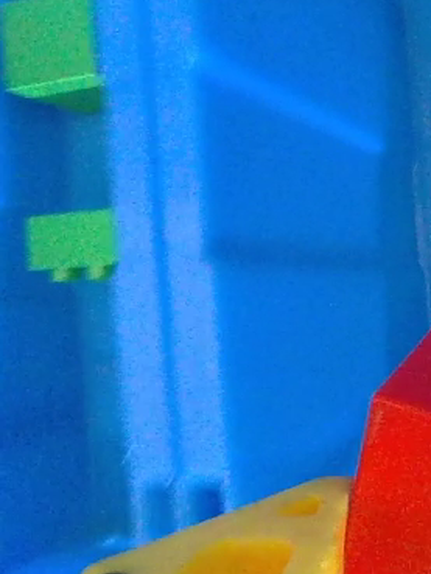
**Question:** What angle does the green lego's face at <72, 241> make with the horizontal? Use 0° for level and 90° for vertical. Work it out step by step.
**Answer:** Normal (right, down, forward): [-0.62, -0.01, -0.78]
Up: [-0.61, 0.03, -0.79]
Result: 3°

